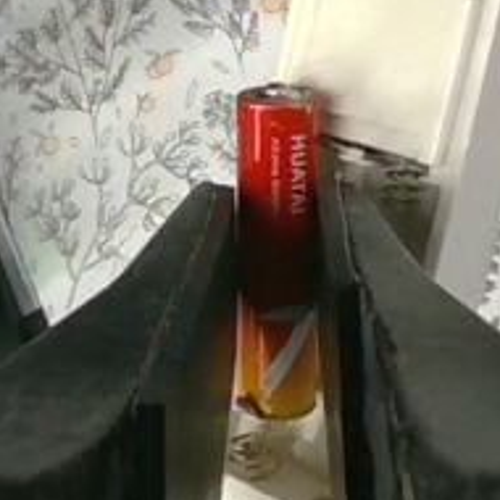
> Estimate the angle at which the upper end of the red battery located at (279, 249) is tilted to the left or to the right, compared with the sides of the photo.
0°.
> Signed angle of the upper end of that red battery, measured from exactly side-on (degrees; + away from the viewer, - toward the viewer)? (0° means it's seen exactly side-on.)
-23
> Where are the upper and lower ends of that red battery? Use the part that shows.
(278, 85) and (279, 419)
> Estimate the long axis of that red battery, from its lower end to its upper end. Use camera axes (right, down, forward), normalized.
(-0.01, -0.92, -0.39)
